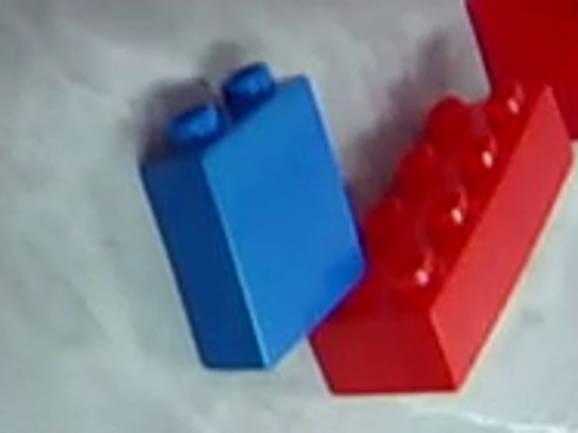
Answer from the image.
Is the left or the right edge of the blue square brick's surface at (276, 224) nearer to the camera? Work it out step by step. Normal (right, down, forward): [0.75, -0.05, -0.66]
Result: the left edge
